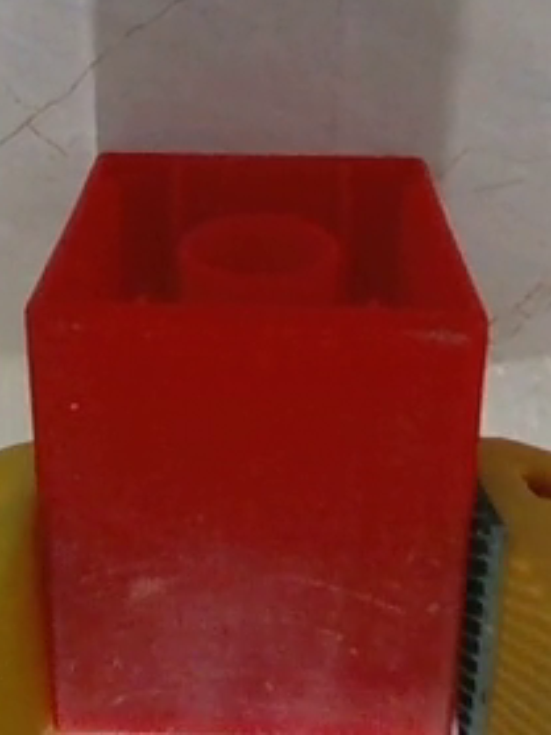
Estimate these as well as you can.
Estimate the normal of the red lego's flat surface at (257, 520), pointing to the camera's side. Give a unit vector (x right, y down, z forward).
x=0.02, y=0.51, z=-0.86
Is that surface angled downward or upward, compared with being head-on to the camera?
downward
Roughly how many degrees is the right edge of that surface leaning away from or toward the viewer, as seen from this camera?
0 deg
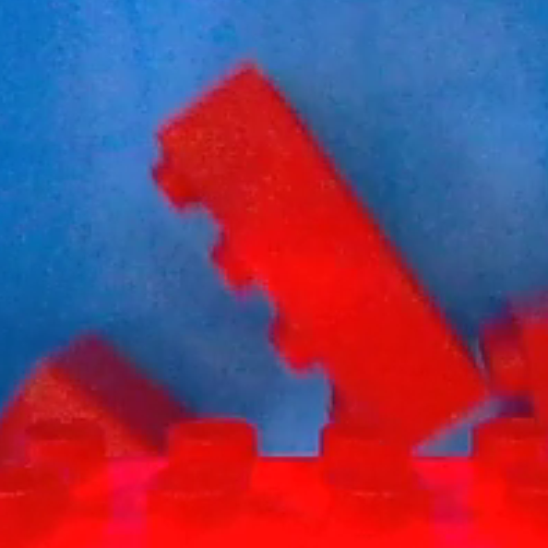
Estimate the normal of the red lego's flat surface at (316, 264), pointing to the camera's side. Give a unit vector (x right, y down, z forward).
x=-0.08, y=0.03, z=-1.00
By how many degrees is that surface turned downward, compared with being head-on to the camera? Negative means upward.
1
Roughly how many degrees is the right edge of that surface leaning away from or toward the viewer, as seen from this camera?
toward the viewer by 3 deg
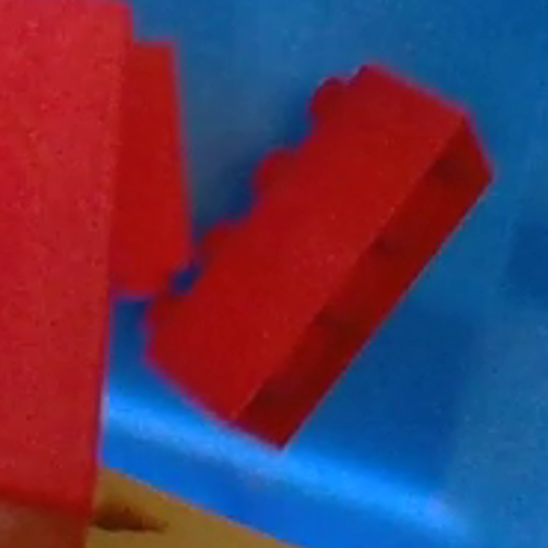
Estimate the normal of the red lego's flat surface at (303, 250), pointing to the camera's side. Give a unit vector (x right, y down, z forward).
x=-0.12, y=-0.17, z=-0.98
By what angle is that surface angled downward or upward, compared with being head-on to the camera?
upward by 11 deg
